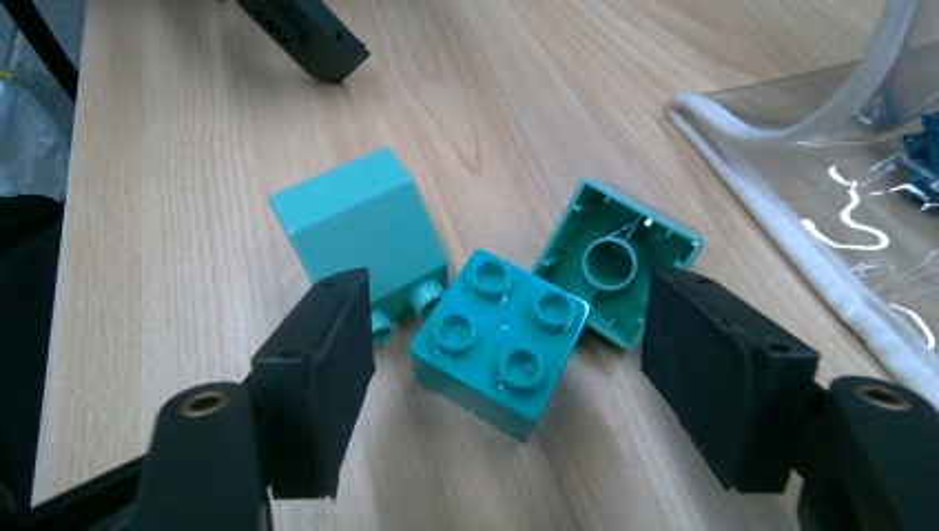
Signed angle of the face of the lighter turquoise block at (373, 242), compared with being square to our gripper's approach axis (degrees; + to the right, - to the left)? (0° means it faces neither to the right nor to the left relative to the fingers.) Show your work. Normal (right, down, forward): (0.40, 0.15, -0.91)
Fingers: (-0.01, -0.31, 0.95)
Result: 23
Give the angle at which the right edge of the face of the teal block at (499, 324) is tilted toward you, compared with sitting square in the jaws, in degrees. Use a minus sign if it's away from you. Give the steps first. Normal (right, down, forward): (0.03, -0.49, -0.87)
Line between the fingertips: (1.00, 0.01, 0.01)
Result: -1
